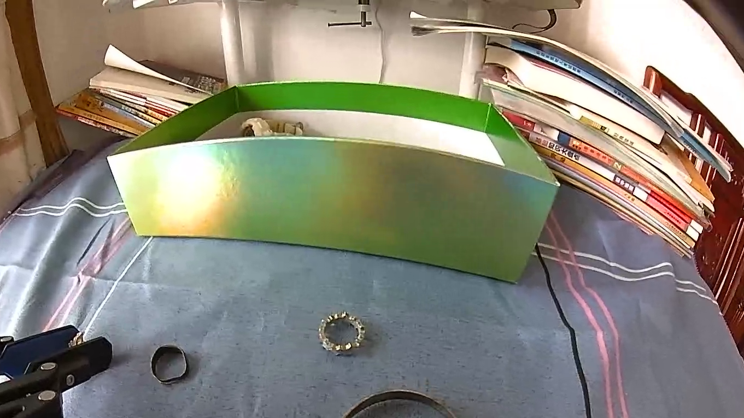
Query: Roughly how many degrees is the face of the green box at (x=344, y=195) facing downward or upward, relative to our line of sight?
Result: 29 deg down
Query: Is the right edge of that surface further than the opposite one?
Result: No
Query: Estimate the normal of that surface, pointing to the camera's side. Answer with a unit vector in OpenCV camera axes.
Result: (-0.13, 0.51, -0.85)
